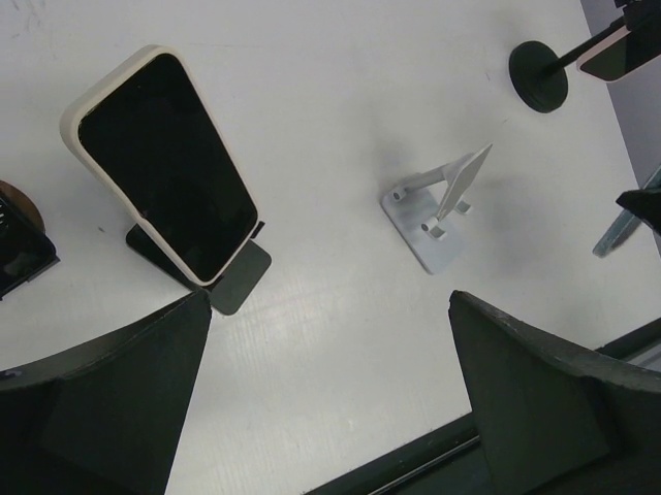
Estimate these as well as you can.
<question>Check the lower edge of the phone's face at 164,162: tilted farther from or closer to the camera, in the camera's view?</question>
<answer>farther</answer>
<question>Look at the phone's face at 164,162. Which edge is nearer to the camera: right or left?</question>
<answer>the left edge</answer>
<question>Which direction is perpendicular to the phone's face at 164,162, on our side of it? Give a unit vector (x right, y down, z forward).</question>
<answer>[0.85, 0.33, -0.42]</answer>
